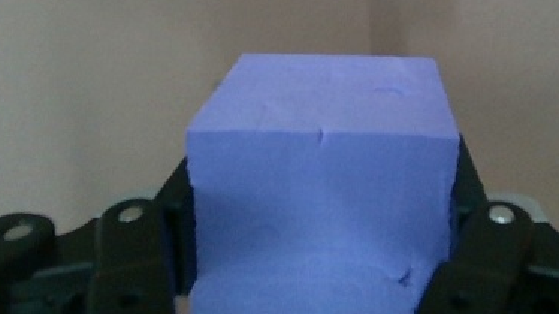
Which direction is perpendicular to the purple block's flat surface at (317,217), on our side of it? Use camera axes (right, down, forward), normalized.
x=-0.15, y=0.38, z=-0.91
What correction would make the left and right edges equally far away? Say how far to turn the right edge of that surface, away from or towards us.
Turn it away from us by 6°
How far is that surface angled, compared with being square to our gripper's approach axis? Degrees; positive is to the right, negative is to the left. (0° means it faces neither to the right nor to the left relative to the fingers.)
0
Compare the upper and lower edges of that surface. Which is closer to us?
Upper
